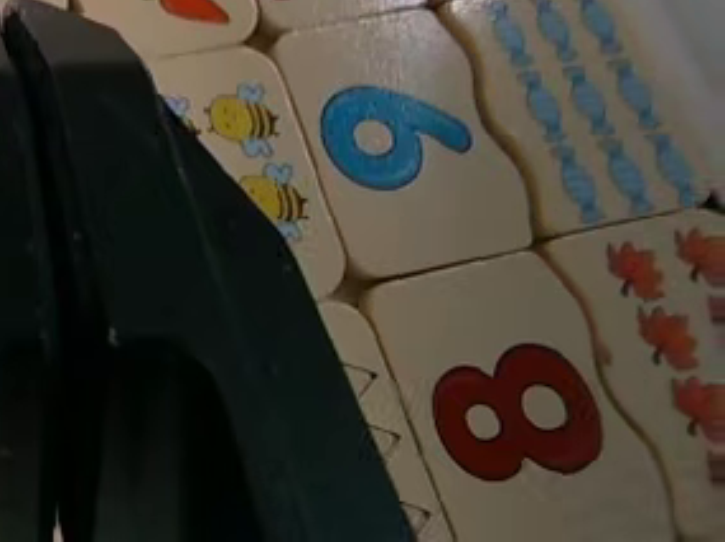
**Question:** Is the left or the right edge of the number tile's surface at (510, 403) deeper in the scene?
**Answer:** The right edge

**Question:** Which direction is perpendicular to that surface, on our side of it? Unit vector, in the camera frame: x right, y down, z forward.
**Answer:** (0.41, -0.17, -0.89)

